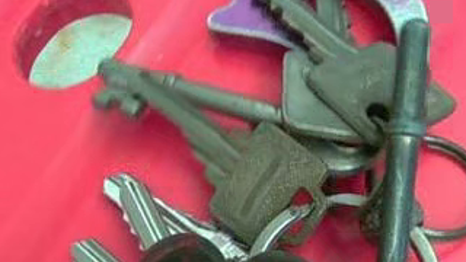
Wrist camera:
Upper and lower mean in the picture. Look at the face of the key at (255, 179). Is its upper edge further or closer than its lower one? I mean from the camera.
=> further
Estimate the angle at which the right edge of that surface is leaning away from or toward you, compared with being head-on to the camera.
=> 9 degrees toward
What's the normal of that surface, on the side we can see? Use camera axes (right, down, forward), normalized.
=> [-0.18, -0.45, -0.87]
